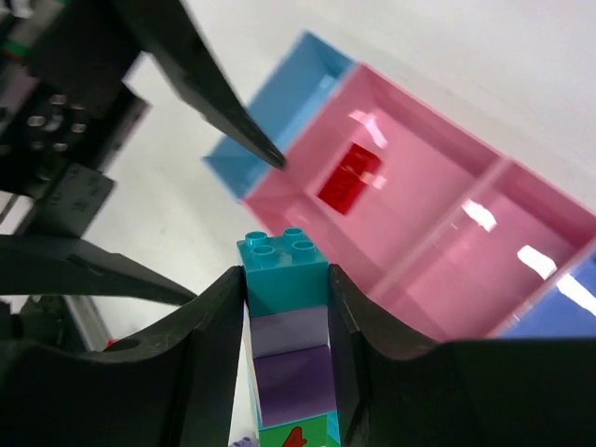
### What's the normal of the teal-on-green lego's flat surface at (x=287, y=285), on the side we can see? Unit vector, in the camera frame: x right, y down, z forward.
[0.24, 0.35, -0.91]

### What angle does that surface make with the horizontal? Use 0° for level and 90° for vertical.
54°

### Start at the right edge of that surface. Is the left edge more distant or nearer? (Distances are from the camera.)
nearer

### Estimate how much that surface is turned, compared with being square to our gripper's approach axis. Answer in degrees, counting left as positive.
-16

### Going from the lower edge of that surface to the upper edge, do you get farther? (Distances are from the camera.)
no

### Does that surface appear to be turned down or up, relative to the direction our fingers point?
up

